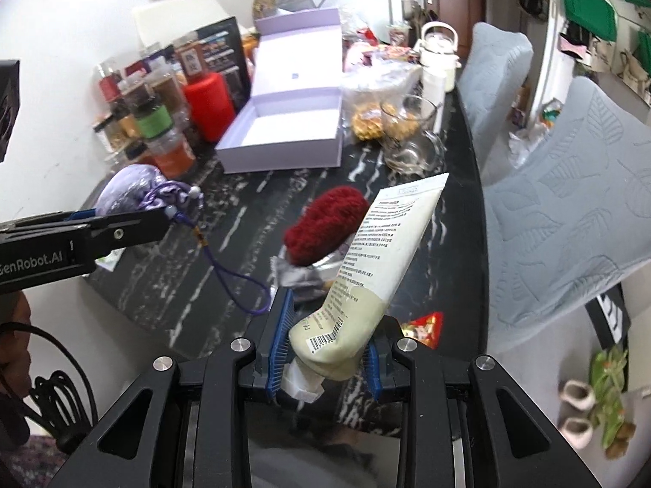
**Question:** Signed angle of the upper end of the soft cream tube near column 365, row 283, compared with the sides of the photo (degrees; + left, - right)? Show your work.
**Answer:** Ends: upper column 425, row 161; lower column 296, row 399
Result: -28

